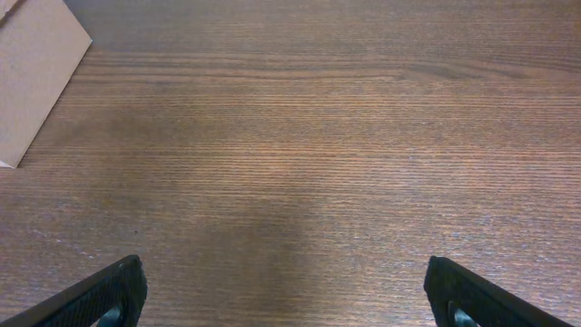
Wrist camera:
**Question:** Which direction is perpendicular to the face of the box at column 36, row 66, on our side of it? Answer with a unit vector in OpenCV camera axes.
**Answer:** (0.99, 0.16, 0.00)

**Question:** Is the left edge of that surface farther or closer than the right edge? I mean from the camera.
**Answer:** closer

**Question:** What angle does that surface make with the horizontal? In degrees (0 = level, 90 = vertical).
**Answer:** 84 degrees

